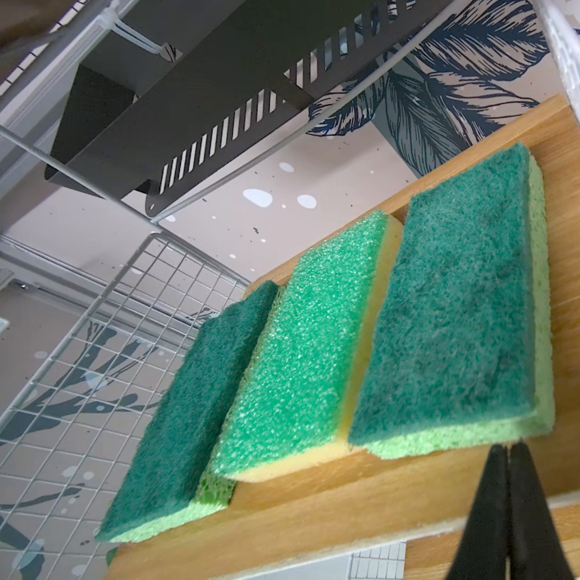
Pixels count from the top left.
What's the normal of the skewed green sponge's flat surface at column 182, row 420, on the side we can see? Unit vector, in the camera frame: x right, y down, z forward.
[-0.77, -0.52, -0.37]
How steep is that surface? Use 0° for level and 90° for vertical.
2°
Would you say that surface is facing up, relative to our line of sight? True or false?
true
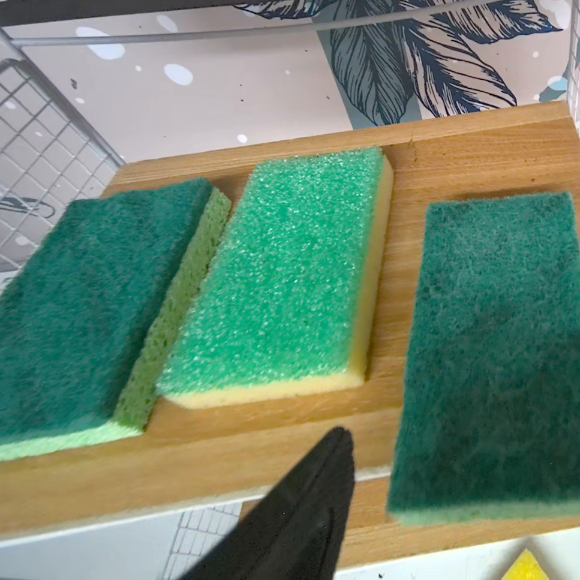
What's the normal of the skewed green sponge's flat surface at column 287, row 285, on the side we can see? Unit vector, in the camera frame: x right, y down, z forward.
[-0.45, -0.54, -0.71]
